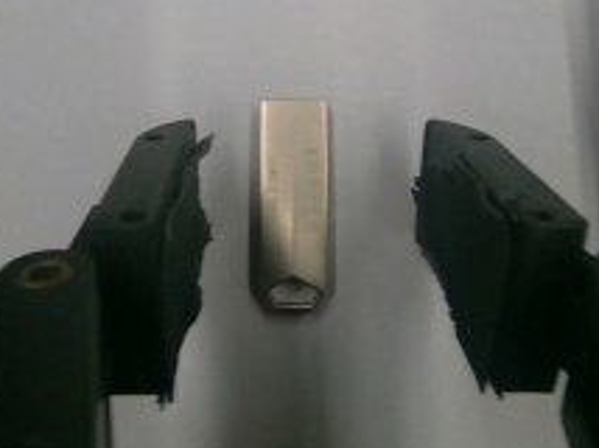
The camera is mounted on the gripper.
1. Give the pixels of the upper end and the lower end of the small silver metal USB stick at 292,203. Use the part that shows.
295,101 and 289,308
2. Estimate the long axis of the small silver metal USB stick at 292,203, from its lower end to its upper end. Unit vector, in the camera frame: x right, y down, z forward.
(0.03, -1.00, 0.04)
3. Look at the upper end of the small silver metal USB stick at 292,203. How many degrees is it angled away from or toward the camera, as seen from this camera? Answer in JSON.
{"direction": "away", "degrees": 4}
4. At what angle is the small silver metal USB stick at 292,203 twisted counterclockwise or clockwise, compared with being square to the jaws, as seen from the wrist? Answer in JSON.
{"direction": "clockwise", "degrees": 2}
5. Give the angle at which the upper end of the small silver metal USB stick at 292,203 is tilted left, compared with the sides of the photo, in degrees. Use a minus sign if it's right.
-2
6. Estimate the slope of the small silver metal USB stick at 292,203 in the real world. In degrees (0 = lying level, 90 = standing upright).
6 degrees
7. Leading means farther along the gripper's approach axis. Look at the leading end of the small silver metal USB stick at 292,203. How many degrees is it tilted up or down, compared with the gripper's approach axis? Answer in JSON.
{"direction": "up", "degrees": 61}
